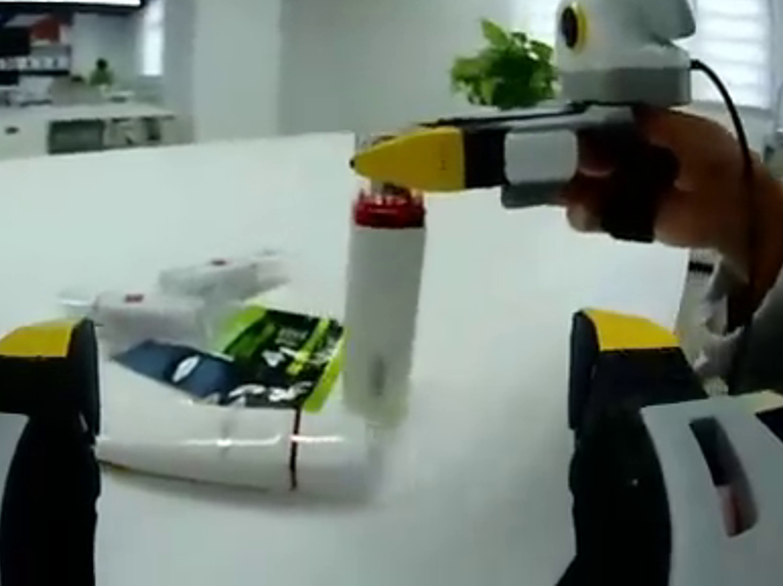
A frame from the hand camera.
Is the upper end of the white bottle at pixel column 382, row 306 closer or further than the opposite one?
Closer
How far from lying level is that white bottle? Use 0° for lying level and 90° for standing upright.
84 degrees
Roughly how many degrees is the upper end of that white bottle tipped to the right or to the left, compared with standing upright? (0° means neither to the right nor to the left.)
To the right by 2 degrees
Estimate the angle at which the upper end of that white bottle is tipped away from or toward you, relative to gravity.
Away from me by 6 degrees
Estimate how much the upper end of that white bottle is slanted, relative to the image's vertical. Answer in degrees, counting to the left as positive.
-6
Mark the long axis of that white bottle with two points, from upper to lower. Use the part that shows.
column 393, row 187 and column 367, row 423
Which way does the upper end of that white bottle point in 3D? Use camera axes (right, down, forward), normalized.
x=0.09, y=-0.92, z=-0.38
